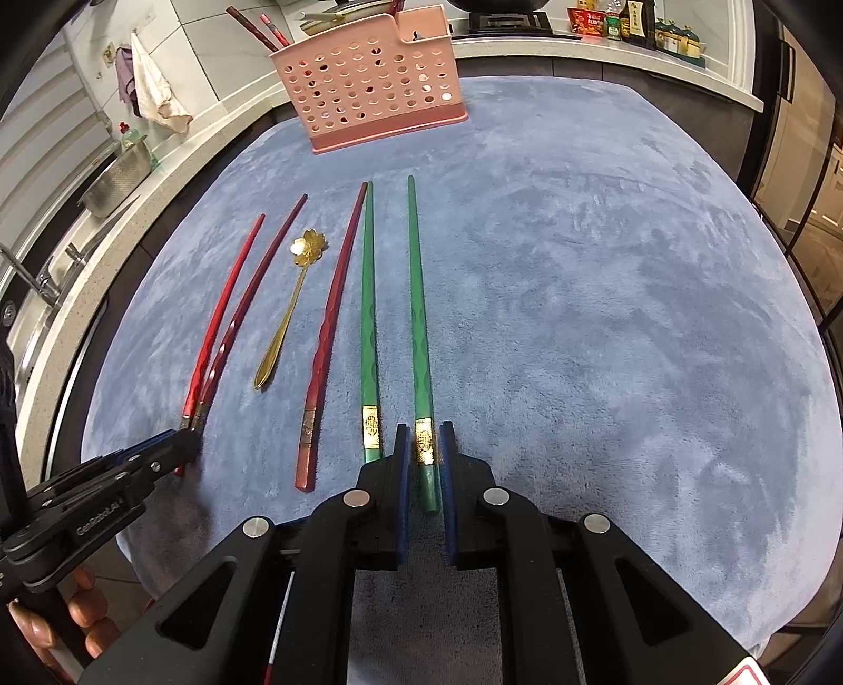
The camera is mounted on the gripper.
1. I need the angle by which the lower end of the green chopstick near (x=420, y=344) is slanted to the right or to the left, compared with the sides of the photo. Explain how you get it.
Ends: lower (x=430, y=513); upper (x=410, y=175)
Result: 3 deg right.
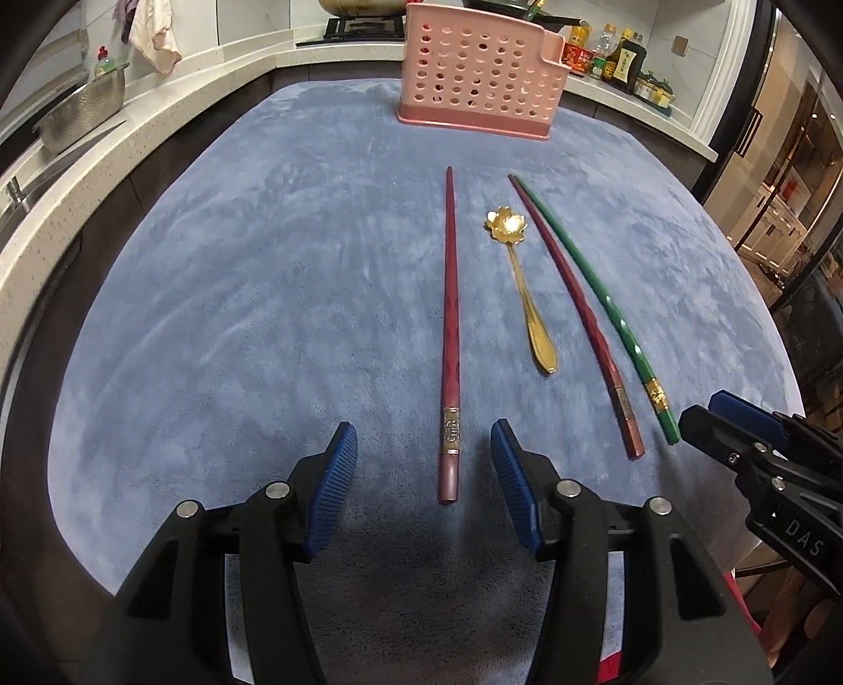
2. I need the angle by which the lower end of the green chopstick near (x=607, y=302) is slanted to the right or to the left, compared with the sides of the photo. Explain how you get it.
Ends: lower (x=675, y=443); upper (x=514, y=175)
Result: 31 deg right.
